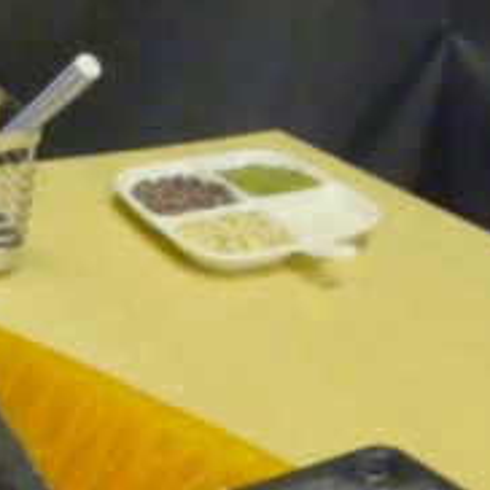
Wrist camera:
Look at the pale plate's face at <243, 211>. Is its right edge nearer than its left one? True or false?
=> false
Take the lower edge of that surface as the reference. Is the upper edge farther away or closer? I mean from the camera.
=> farther away
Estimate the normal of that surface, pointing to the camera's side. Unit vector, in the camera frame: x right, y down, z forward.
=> [0.14, -0.86, -0.49]
